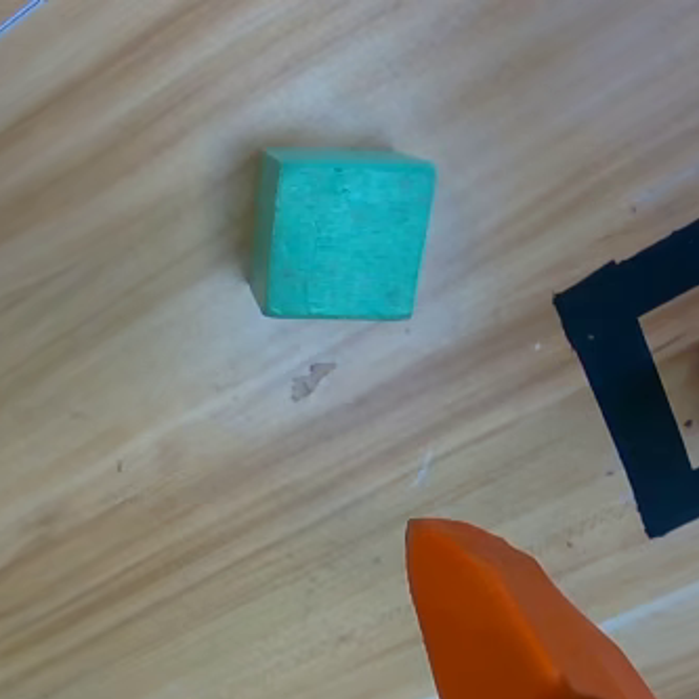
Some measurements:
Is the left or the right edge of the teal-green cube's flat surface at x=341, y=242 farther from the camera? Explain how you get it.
Normal (right, down, forward): [0.21, 0.27, -0.94]
Result: the right edge

